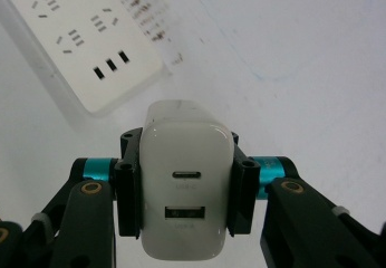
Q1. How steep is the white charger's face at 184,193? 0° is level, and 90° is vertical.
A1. 19 deg

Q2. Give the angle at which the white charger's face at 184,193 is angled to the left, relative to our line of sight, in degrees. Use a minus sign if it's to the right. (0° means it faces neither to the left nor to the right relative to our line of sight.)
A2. -6

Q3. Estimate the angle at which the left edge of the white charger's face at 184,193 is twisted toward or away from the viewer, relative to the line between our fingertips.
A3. 2 deg away

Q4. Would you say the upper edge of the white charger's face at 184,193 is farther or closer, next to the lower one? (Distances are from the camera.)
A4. Closer

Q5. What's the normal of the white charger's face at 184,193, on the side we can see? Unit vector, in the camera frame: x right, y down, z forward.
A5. (0.13, 0.25, -0.96)

